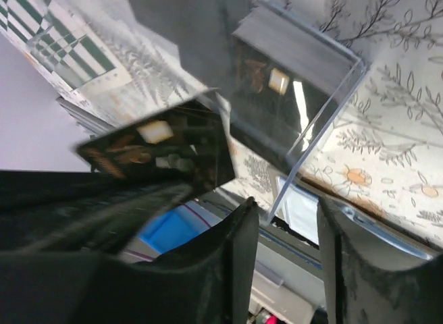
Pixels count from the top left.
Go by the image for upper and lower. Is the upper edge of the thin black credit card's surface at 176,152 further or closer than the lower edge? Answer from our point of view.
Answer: Closer
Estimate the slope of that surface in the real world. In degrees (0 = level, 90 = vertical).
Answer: 65 deg
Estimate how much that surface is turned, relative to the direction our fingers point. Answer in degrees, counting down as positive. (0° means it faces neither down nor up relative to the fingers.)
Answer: -3
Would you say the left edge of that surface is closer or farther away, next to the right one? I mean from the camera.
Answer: Closer
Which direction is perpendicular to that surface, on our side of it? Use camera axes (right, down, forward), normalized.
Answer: x=0.37, y=0.62, z=-0.69
